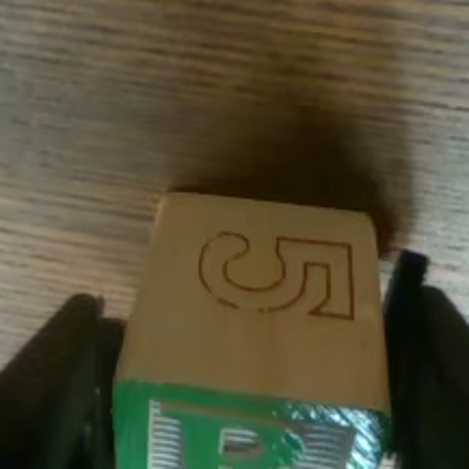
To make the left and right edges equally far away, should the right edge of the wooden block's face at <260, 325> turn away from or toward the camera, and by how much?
Turn it 5° toward the camera.
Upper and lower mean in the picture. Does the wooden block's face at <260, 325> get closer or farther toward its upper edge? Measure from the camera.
Farther.
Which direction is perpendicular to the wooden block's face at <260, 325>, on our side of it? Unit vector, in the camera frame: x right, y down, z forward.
x=0.04, y=-0.64, z=-0.77
